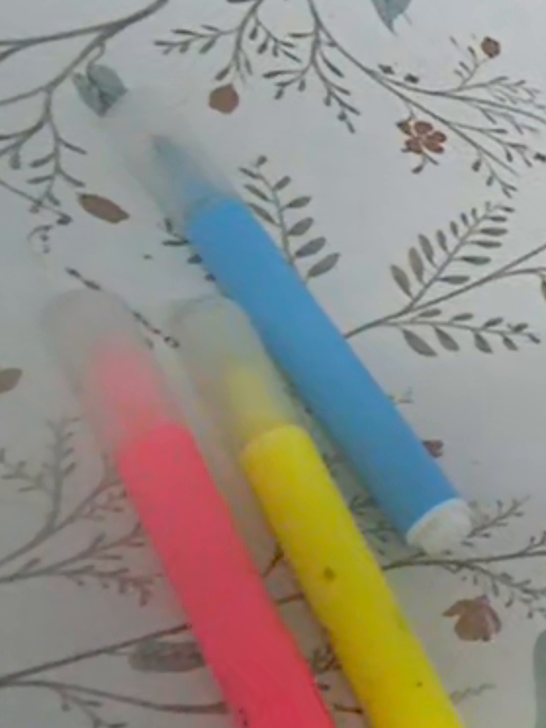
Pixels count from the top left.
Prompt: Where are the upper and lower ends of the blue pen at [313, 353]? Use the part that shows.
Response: [156, 137] and [454, 546]

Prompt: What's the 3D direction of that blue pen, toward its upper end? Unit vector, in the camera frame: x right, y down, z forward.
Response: x=-0.45, y=-0.72, z=0.52

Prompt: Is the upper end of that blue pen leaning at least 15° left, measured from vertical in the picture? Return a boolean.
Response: true

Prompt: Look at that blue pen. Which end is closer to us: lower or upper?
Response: lower

